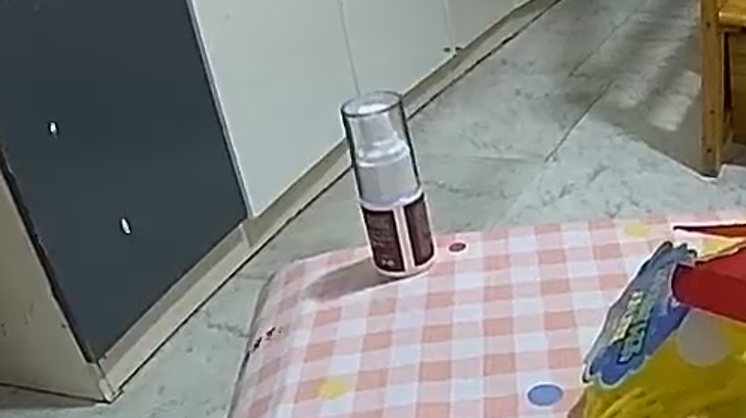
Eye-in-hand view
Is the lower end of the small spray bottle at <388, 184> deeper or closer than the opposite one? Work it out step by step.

Ends: lower <408, 274>; upper <367, 93>
Axis, upper to lower (right, down, forward): [0.22, 0.93, 0.29]
Result: Deeper.

